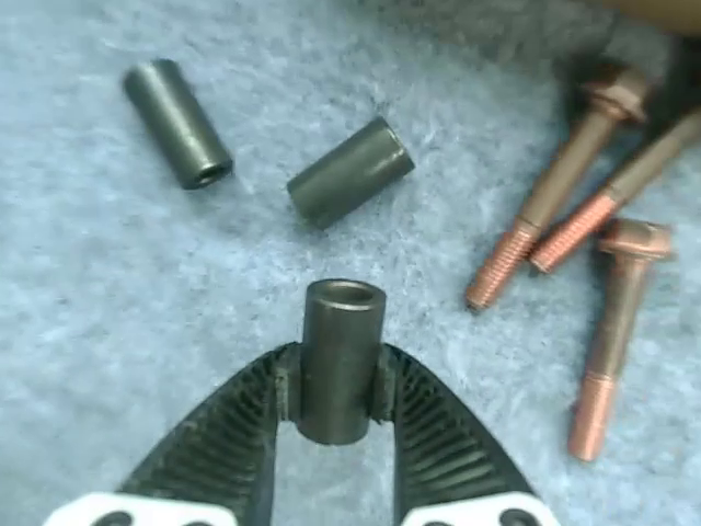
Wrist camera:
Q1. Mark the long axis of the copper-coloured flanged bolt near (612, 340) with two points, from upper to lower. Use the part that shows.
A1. (643, 221) and (582, 459)

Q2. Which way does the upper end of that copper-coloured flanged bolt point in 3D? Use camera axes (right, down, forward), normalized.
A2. [0.09, -0.96, -0.28]

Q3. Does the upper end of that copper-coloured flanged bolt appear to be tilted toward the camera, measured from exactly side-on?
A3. yes

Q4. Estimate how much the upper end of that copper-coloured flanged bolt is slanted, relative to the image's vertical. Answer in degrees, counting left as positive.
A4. -14

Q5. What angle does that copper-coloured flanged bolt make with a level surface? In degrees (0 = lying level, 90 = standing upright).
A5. 5°

